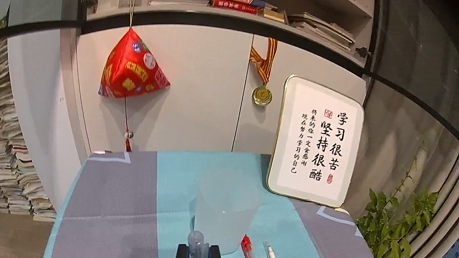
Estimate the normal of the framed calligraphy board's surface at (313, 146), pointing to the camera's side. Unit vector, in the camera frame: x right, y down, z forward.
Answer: (0.00, -0.04, -1.00)
